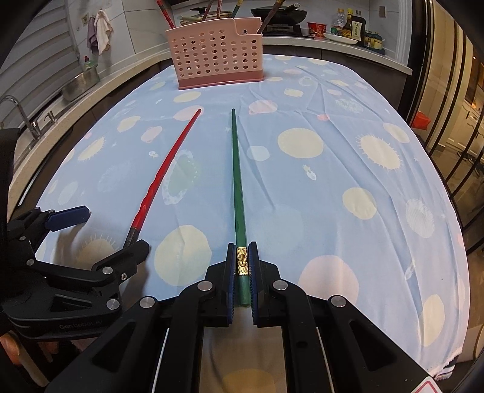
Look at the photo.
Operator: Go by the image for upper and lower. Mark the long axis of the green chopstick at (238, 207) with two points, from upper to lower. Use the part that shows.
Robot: (233, 108) and (245, 306)
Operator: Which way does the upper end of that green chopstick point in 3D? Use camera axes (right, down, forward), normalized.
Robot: x=-0.06, y=-0.79, z=0.61
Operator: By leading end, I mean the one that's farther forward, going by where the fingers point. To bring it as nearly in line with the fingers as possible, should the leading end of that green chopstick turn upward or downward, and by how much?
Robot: turn it 40 deg downward
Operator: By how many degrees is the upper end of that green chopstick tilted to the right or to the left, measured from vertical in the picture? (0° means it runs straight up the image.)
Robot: 3 deg to the left
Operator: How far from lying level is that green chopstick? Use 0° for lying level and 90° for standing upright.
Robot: 1 deg
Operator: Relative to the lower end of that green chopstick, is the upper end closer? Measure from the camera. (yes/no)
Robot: no
